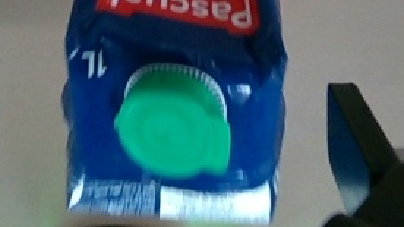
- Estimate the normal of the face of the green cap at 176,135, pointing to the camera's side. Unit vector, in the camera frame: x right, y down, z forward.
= x=-0.11, y=0.59, z=-0.80
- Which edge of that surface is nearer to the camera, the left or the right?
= right
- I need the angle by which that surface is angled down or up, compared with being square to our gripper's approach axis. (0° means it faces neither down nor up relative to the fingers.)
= down by 8 degrees
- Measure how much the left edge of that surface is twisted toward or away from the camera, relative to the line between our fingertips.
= away by 7 degrees
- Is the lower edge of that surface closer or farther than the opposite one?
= farther
